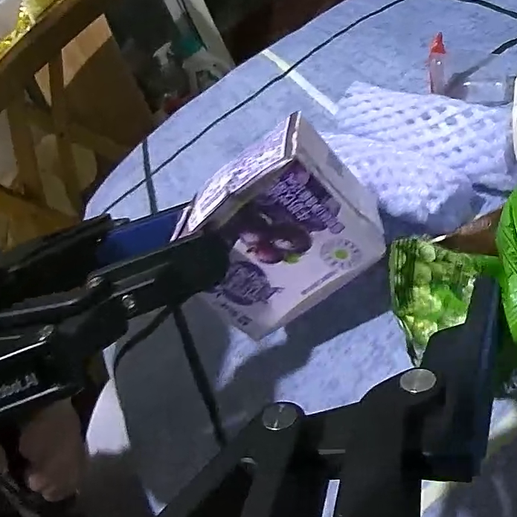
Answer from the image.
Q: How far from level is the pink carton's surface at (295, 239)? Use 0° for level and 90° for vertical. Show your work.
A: Normal (right, down, forward): [-0.12, 0.62, -0.77]
Up: [-0.56, -0.56, -0.60]
Result: 79°
